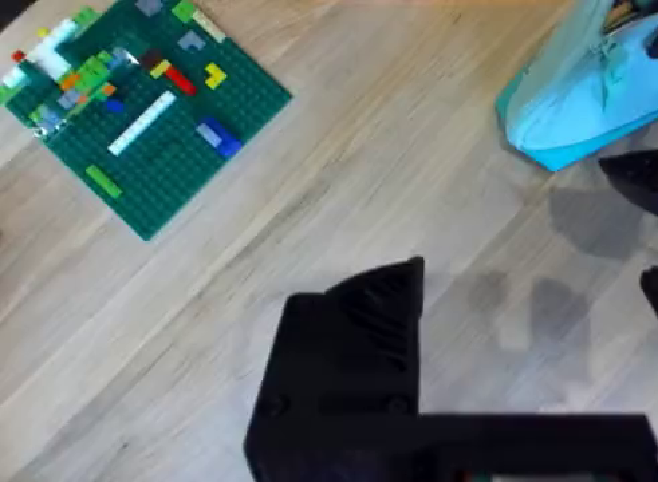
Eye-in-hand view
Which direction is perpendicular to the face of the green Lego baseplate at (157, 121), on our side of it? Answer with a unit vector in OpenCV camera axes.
(-0.15, -0.14, -0.98)
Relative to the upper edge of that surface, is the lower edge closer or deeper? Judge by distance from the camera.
closer
